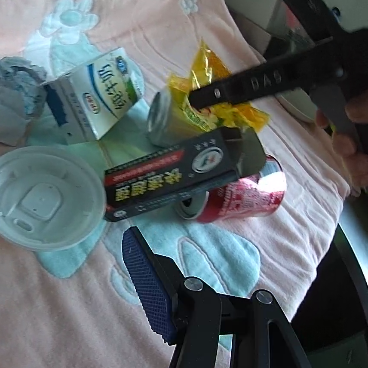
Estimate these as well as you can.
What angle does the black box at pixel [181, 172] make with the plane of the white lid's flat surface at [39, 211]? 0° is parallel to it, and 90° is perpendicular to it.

43°

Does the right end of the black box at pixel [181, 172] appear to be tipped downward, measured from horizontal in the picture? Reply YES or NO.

NO

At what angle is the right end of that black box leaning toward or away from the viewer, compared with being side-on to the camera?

toward by 9°

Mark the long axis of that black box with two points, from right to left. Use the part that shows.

[261, 141] and [99, 199]

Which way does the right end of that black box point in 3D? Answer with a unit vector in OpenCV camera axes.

(0.94, -0.30, -0.15)

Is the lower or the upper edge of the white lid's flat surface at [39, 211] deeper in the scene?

upper

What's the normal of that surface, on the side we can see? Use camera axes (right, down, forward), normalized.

(0.41, -0.66, -0.63)

